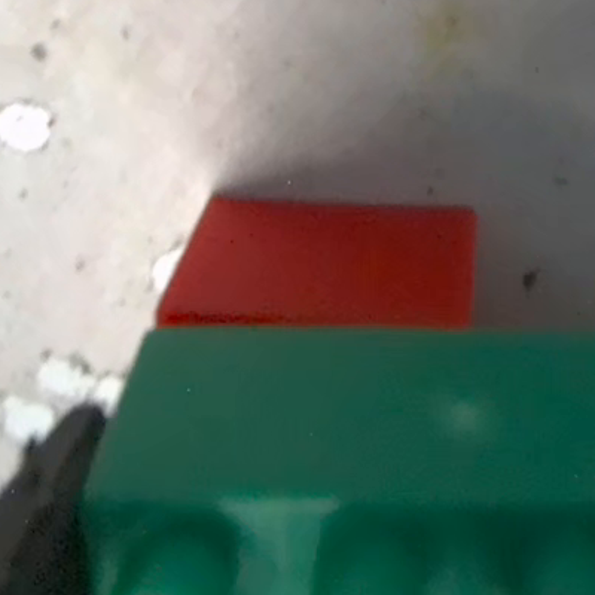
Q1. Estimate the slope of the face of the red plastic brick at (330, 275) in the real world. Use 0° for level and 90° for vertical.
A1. 88°

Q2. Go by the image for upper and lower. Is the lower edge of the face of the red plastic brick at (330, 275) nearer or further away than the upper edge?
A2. Nearer

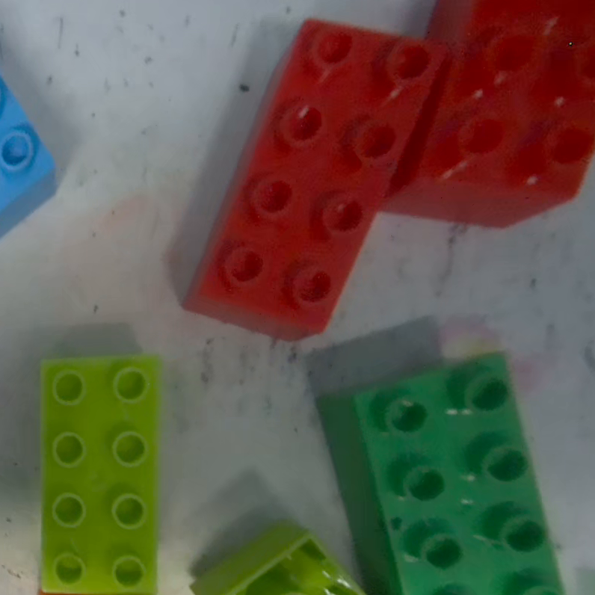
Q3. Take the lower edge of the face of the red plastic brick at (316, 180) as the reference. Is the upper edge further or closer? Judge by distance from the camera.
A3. Further

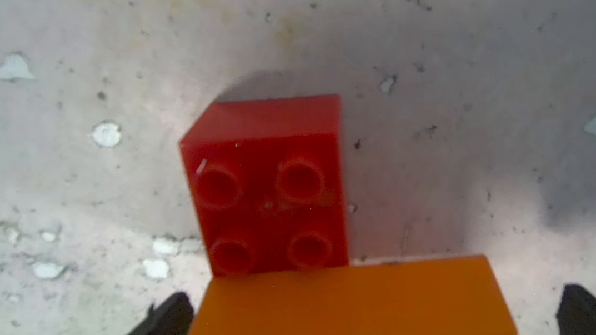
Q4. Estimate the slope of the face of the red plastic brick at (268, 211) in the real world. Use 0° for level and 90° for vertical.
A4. 1°

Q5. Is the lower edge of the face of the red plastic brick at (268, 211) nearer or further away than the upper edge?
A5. Further away

